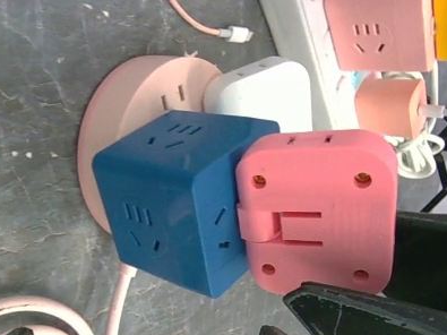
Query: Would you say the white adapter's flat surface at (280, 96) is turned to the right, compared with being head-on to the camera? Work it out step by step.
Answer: Normal (right, down, forward): (0.68, 0.24, -0.70)
Result: yes
